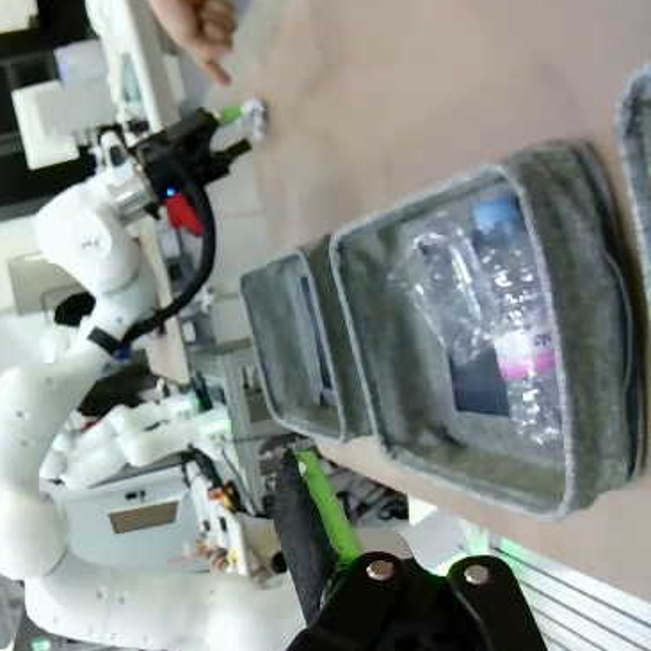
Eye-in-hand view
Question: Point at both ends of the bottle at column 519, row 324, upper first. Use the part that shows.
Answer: column 489, row 200 and column 539, row 451

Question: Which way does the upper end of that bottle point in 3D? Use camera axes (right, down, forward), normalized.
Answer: (-0.19, -0.98, 0.11)

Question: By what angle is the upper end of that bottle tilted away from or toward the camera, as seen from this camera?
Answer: 3 degrees away

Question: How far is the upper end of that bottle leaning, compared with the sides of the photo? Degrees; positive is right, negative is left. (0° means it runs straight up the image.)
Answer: -11

